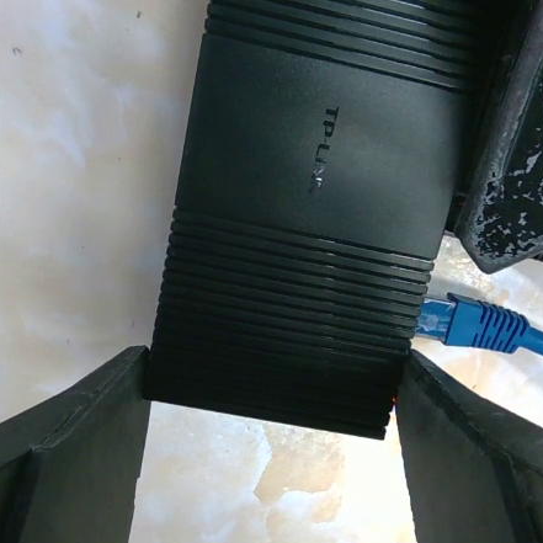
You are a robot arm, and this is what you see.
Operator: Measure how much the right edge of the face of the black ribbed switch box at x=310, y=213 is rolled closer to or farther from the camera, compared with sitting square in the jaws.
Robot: Farther from the camera by 2°
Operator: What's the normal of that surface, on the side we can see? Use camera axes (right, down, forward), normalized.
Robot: [0.04, 0.22, -0.98]
